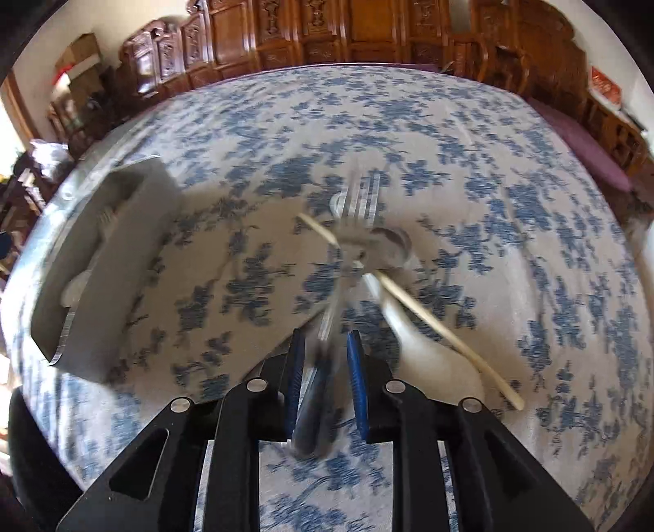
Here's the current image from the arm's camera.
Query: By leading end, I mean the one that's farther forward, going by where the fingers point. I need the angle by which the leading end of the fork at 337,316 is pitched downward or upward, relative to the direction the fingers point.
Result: 47° up
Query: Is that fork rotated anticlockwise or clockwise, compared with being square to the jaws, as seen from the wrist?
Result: clockwise
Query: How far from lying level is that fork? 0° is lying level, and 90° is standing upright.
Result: 0°
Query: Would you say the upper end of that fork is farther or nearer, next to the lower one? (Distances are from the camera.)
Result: farther
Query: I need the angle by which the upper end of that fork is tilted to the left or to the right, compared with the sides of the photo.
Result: 12° right
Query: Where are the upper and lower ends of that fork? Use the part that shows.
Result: 365,171 and 304,459
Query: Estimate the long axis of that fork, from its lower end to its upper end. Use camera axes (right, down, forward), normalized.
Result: (0.21, -0.84, 0.51)
